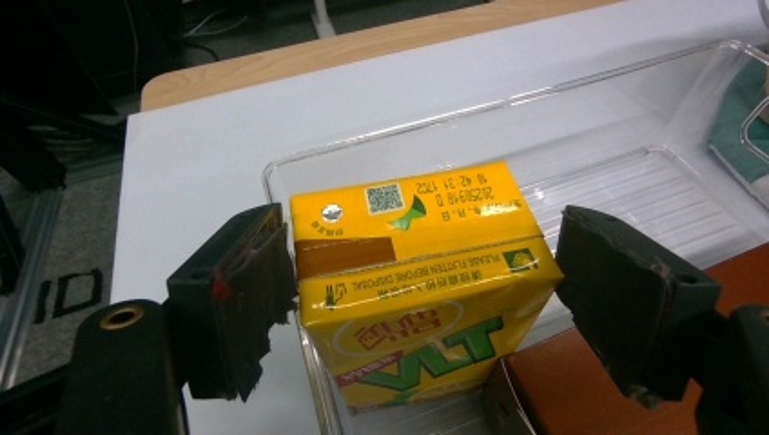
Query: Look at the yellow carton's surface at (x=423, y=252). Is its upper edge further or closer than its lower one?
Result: further
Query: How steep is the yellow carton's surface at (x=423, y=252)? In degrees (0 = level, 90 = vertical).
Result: 5 degrees
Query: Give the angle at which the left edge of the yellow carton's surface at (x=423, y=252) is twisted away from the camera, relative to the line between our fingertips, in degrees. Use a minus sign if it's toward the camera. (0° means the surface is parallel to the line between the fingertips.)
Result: 1
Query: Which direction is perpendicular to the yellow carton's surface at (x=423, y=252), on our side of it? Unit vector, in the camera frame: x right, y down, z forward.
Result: x=-0.03, y=-0.53, z=-0.85
